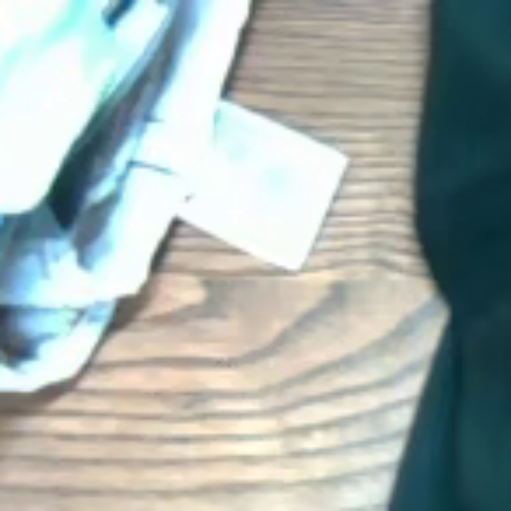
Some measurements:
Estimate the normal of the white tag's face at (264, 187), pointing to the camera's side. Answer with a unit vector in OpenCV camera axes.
x=-0.16, y=-0.32, z=-0.93

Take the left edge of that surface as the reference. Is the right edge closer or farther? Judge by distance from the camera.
closer

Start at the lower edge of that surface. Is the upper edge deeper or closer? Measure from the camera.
deeper

